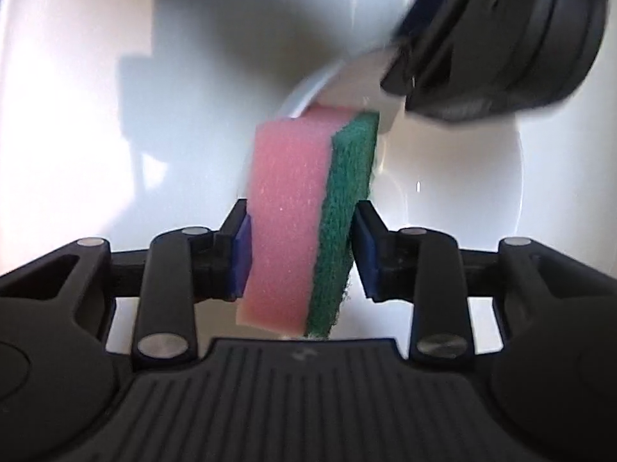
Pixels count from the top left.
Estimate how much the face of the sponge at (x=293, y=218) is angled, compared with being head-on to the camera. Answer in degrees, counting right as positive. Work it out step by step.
Normal (right, down, forward): [-0.20, 0.24, -0.95]
Result: -14
